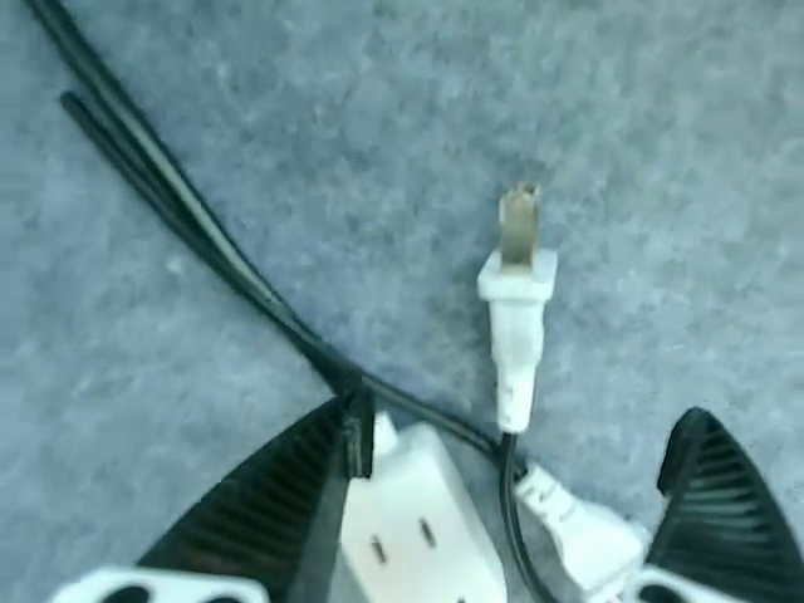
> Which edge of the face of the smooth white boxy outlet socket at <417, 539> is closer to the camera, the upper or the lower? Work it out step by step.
Normal (right, down, forward): [0.04, 0.19, -0.98]
Result: The upper edge.
